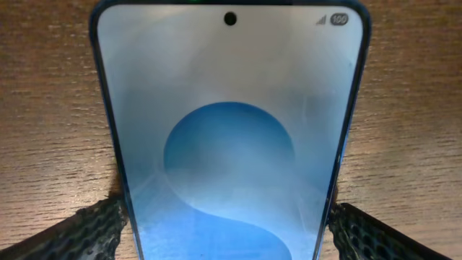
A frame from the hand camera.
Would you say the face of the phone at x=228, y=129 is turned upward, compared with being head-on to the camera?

no

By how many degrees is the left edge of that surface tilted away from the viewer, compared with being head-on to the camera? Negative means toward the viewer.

-1

